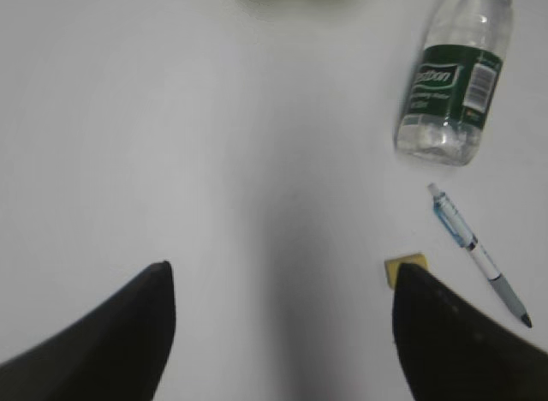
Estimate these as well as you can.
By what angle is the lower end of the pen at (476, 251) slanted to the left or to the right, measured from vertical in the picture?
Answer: 36 deg to the right.
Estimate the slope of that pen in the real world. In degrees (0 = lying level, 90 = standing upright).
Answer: 2 deg.
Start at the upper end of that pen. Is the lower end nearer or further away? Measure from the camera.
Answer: Further away.
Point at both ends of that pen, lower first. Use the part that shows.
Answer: (531, 327) and (428, 185)
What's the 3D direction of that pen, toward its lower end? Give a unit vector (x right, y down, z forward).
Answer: x=0.60, y=0.79, z=0.13
